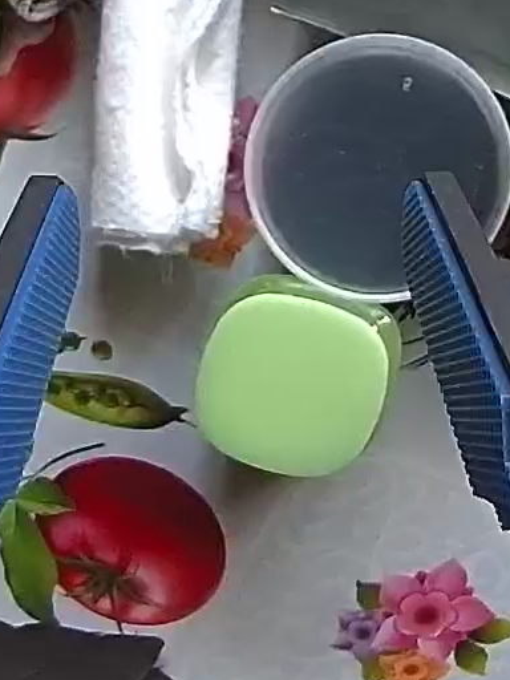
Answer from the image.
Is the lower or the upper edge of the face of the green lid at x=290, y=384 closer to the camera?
upper

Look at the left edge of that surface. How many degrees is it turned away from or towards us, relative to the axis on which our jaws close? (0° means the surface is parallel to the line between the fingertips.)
10° away

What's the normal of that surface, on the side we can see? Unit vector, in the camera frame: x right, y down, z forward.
[-0.15, 0.11, -0.98]

